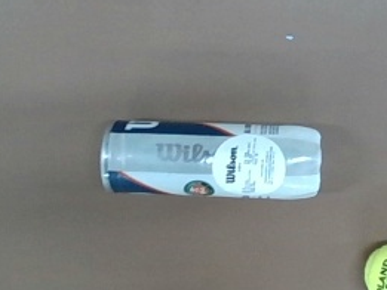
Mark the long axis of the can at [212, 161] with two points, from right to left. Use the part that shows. [321, 165] and [100, 156]
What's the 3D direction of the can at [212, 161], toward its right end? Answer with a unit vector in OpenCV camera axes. (0.99, 0.04, -0.15)
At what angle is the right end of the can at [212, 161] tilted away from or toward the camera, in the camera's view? 7 degrees toward.
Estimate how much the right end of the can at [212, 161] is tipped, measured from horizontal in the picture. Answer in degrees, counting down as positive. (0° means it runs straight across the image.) 2
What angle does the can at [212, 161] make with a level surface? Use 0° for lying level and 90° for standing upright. 0 degrees.
